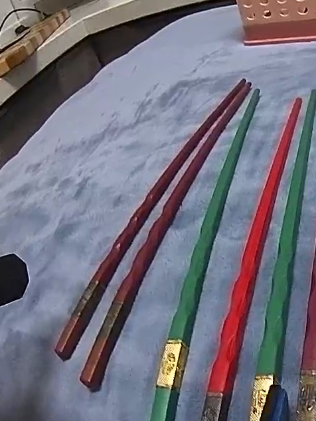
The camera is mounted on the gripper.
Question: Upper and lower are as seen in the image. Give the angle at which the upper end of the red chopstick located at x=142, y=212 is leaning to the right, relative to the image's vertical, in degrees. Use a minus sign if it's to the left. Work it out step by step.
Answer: Ends: upper x=244, y=79; lower x=60, y=357
Result: 33

